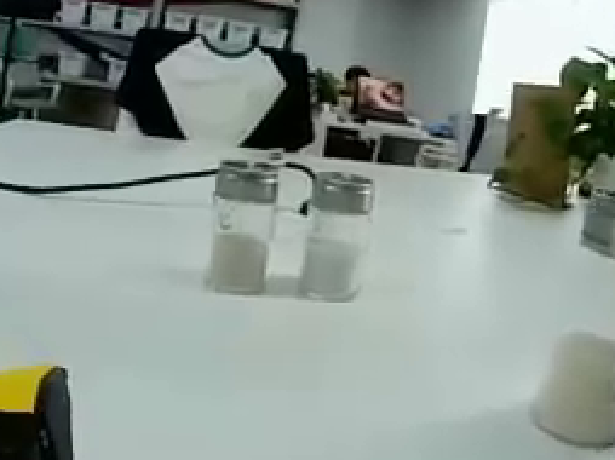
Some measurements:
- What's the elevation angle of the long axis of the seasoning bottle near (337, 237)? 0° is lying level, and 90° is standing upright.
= 87°
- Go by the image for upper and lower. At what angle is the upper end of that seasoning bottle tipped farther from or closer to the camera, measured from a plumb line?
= 2° farther
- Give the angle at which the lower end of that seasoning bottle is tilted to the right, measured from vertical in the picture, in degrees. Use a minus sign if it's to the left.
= -10
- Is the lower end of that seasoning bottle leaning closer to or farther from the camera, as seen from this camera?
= farther
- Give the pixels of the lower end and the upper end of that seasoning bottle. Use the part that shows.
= (326, 300) and (349, 173)
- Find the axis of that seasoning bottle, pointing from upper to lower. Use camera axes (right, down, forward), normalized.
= (-0.16, 0.96, 0.21)
